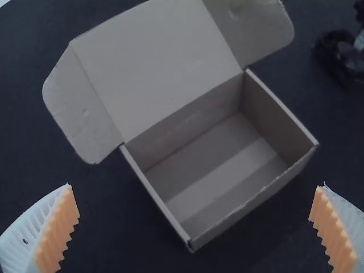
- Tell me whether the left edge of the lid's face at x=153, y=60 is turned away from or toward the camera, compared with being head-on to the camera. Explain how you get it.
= Normal (right, down, forward): [0.31, 0.01, -0.95]
Result: toward
